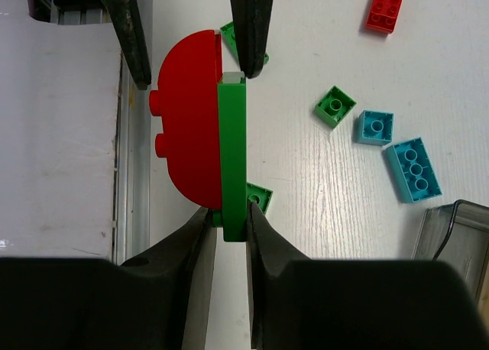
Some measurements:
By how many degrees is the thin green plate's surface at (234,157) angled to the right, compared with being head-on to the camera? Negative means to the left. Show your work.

Normal (right, down, forward): (-0.01, 0.43, -0.90)
Result: -2

